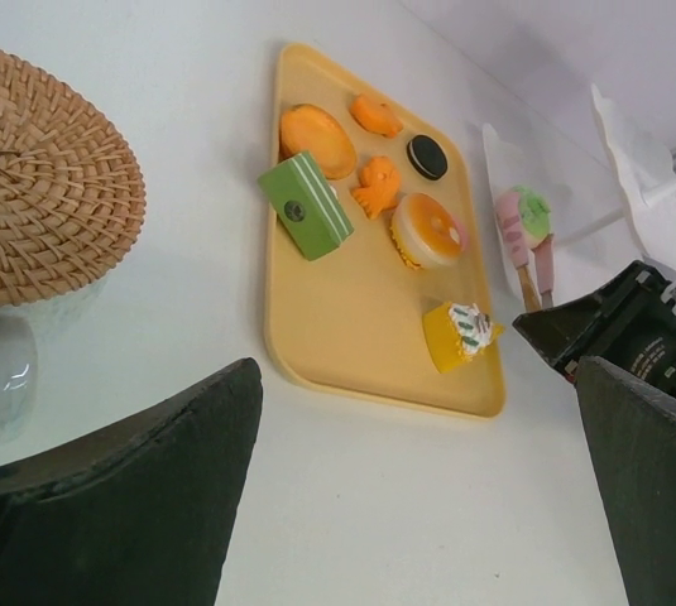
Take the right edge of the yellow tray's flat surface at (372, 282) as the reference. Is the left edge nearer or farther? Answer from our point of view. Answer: nearer
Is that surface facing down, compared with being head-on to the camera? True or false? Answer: false
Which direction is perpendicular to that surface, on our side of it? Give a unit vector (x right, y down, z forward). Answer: [0.58, -0.39, -0.71]
